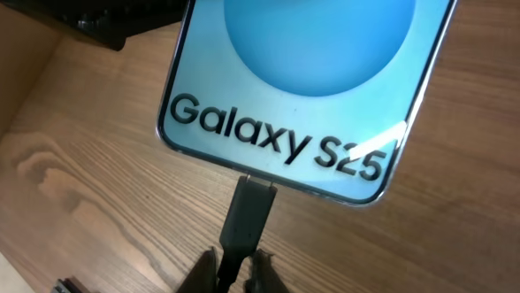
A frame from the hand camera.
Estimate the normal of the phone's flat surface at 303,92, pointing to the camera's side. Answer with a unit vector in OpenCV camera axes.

[0.02, -0.01, -1.00]

